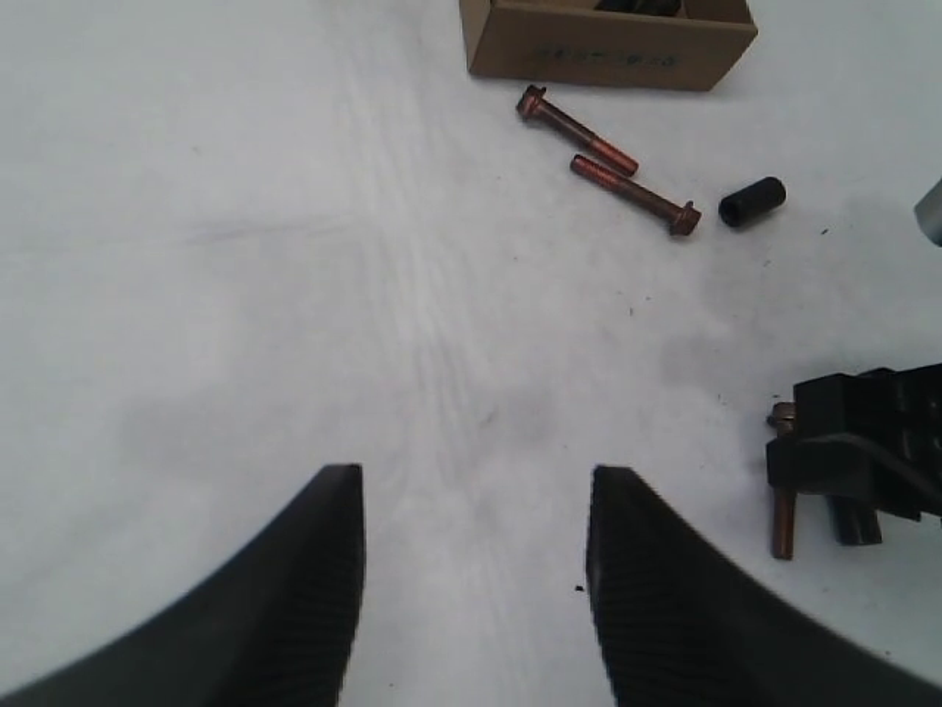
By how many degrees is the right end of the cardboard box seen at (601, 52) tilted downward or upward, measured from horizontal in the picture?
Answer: 3 degrees down
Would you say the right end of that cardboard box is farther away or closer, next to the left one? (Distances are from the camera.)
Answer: farther away
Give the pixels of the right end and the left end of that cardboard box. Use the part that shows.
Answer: (753, 58) and (458, 45)
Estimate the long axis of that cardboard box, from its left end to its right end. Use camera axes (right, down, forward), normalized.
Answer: [0.99, -0.02, 0.17]
